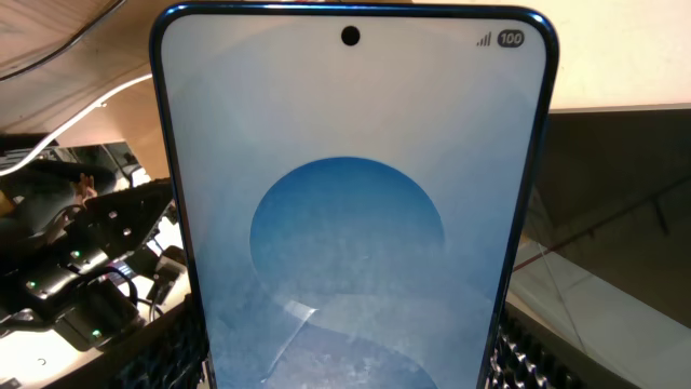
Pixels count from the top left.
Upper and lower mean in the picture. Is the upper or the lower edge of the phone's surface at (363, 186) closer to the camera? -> Upper.
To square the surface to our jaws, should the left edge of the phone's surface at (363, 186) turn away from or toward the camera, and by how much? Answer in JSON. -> {"turn": "toward", "degrees": 1}
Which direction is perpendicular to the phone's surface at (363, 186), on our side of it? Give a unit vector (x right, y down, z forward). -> [-0.03, 0.32, -0.95]
